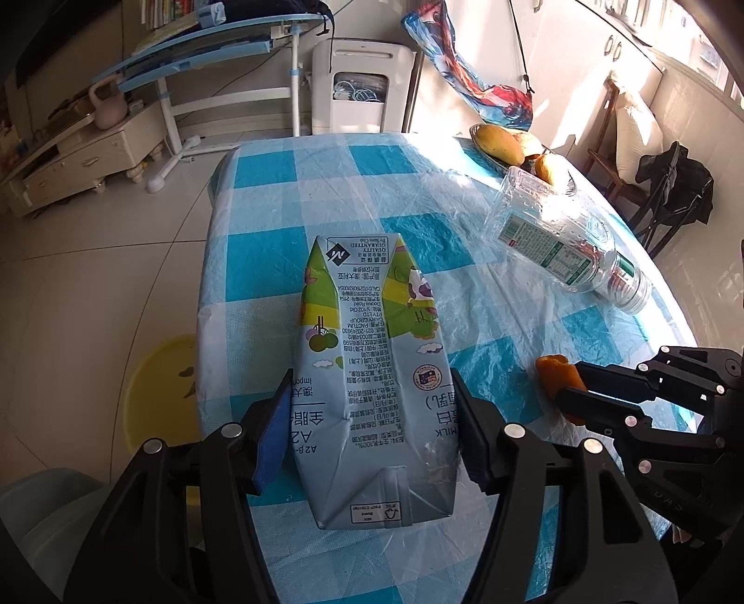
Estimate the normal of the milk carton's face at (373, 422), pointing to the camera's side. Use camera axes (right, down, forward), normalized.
(0.02, -0.58, -0.81)

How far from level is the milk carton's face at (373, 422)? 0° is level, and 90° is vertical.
7 degrees.

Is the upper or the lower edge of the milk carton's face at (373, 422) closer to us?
Lower.

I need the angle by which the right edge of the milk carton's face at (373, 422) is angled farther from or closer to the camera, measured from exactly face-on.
Farther by 1 degree.

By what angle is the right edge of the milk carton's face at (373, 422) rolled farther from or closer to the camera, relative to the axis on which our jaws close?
0 degrees.

